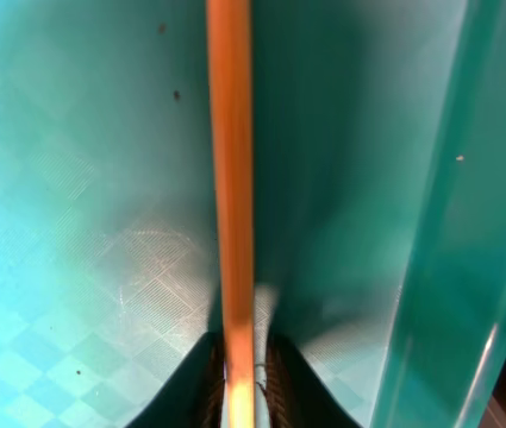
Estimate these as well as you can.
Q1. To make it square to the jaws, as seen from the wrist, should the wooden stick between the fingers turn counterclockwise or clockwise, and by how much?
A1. turn it 2° clockwise

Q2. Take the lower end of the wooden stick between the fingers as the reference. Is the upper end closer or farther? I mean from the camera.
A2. closer

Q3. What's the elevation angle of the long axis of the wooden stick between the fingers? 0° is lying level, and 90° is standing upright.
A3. 4°

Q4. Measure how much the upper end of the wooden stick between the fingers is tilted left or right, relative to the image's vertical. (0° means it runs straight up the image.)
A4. 2° left

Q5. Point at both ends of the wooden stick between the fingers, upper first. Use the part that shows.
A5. <227, 0> and <241, 427>

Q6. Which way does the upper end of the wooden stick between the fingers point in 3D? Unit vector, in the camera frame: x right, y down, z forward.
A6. x=-0.02, y=-0.94, z=-0.34

